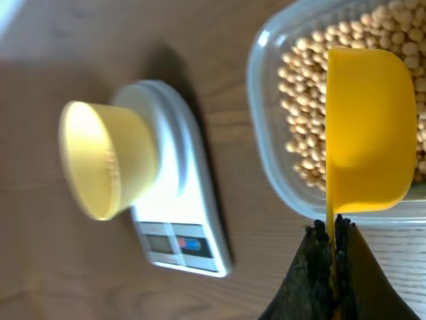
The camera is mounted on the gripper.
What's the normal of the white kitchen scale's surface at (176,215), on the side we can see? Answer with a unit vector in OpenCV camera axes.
[-0.76, 0.31, -0.58]
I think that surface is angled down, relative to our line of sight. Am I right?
yes
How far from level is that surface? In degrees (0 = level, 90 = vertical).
7 deg
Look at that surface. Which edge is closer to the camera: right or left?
the right edge
